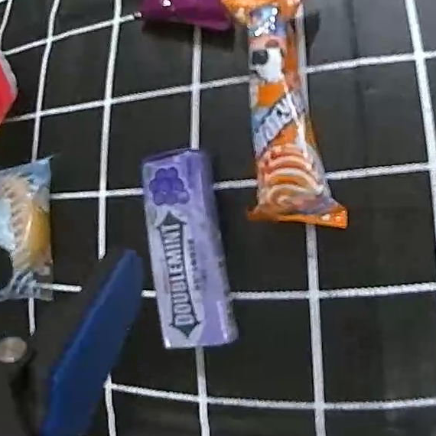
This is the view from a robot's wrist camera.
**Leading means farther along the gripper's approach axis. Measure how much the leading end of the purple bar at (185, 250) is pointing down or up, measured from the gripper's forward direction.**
up by 57 degrees

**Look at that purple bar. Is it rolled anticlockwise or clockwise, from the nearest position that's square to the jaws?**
anticlockwise

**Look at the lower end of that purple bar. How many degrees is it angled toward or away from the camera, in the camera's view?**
toward the camera by 5 degrees

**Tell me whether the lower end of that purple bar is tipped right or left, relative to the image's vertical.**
right

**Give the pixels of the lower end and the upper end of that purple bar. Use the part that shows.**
(206, 347) and (168, 151)

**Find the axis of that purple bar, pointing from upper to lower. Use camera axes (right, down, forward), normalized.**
[0.19, 0.97, -0.15]

